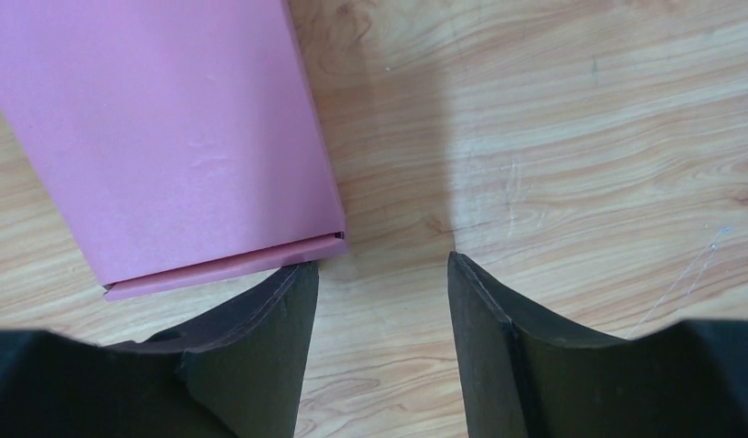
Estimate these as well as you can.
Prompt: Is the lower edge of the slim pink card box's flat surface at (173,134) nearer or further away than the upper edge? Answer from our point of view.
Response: further away

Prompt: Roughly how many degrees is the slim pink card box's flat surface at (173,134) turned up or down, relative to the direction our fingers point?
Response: up by 31°

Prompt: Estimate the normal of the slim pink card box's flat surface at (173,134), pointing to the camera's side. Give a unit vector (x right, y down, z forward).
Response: [0.10, 0.34, -0.94]

